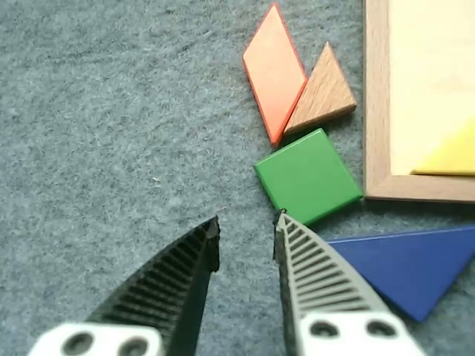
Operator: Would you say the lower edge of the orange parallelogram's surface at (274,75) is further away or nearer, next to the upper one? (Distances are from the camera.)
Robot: nearer
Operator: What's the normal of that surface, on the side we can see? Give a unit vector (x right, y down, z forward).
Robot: x=-0.21, y=-0.21, z=-0.95
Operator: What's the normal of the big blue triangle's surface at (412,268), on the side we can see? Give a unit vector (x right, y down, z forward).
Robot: x=-0.21, y=-0.22, z=-0.95
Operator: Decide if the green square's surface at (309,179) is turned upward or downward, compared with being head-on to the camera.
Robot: up
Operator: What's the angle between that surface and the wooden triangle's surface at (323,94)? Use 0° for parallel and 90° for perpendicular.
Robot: 1 degree
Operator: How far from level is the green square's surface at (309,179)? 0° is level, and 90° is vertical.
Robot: 1 degree
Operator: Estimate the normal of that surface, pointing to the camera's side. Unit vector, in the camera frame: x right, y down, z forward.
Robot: x=-0.20, y=-0.21, z=-0.96
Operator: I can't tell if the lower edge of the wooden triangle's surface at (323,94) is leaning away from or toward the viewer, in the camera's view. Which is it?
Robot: toward
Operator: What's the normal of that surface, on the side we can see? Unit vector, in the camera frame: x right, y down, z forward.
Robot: x=-0.21, y=-0.20, z=-0.96
